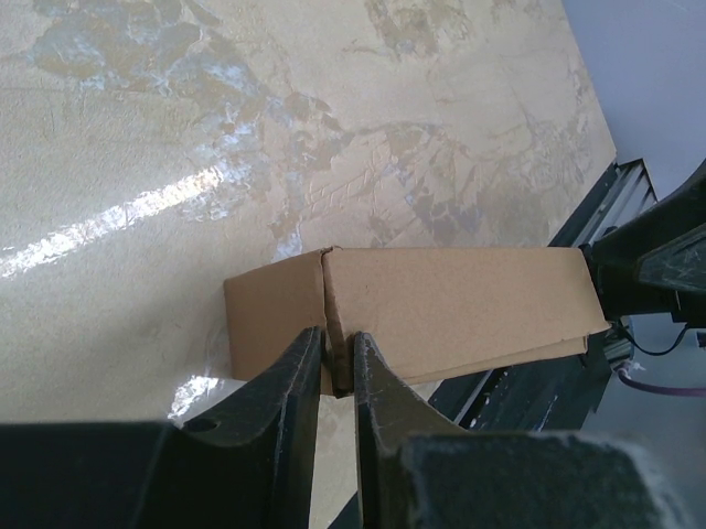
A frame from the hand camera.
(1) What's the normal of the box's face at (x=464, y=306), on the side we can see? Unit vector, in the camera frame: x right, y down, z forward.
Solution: (0.55, -0.23, -0.80)
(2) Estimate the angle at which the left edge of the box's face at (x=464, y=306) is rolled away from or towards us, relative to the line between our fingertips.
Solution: 33 degrees towards
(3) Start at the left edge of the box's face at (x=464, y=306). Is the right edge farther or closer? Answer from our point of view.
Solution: farther
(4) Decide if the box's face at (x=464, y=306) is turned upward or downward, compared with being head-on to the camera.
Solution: up
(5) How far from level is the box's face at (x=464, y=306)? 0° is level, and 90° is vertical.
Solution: 5 degrees
